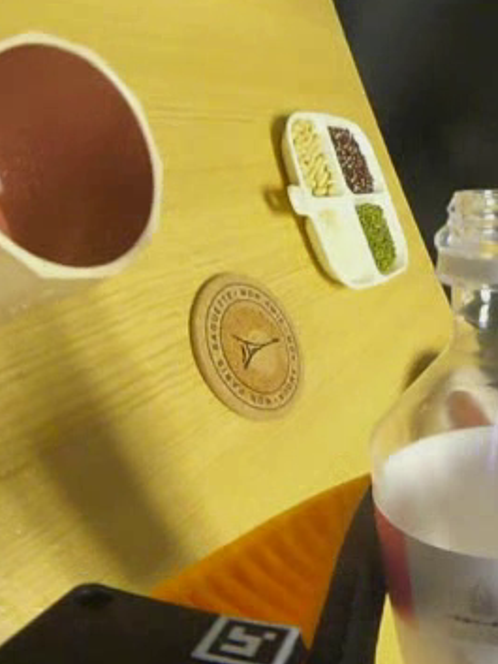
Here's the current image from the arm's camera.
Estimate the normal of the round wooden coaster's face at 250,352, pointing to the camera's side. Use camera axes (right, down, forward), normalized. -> x=0.69, y=-0.29, z=-0.66
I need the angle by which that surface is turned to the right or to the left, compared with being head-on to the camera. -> 46° right
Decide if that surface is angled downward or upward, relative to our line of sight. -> up
